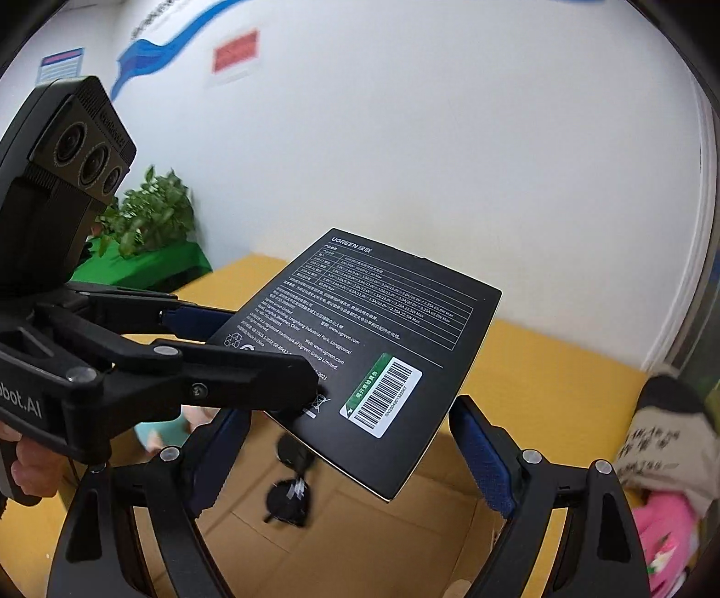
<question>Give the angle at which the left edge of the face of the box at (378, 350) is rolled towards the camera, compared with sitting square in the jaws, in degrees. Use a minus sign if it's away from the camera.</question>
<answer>-5</answer>
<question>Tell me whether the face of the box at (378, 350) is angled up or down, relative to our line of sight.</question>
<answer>Up.</answer>
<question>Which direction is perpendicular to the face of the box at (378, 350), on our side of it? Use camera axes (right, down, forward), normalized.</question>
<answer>[-0.05, -0.64, -0.77]</answer>
